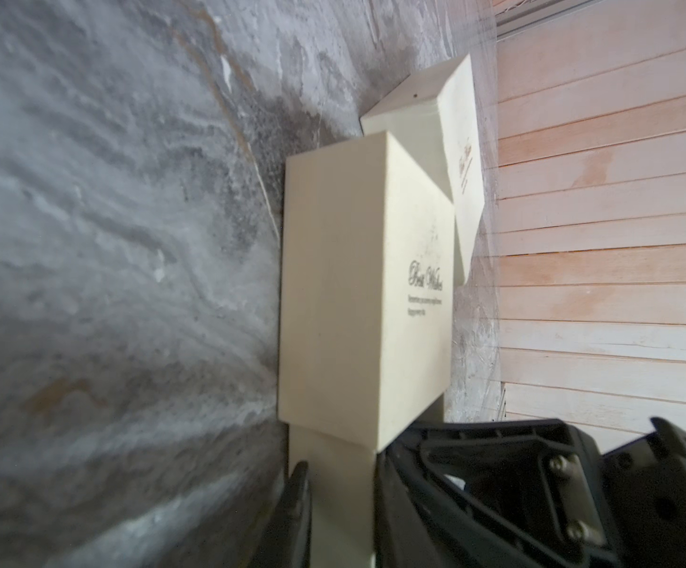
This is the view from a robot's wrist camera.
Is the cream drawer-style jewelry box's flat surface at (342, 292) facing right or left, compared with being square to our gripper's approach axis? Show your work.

Normal (right, down, forward): x=-0.51, y=-0.05, z=-0.86
Fingers: x=0.00, y=-0.44, z=0.90
Result: Left.

